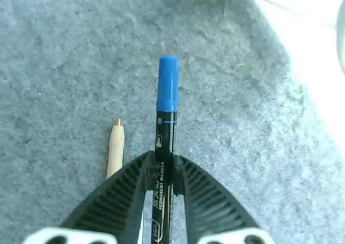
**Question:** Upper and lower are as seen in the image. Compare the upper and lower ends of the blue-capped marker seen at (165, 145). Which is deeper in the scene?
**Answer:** The lower end.

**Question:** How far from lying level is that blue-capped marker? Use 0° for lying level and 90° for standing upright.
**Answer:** 7°.

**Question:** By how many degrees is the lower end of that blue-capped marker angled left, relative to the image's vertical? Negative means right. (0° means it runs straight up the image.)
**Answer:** 3

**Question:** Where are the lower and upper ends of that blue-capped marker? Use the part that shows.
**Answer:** (160, 243) and (170, 56)

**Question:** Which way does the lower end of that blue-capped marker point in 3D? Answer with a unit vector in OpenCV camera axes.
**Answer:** (-0.05, 0.99, 0.11)

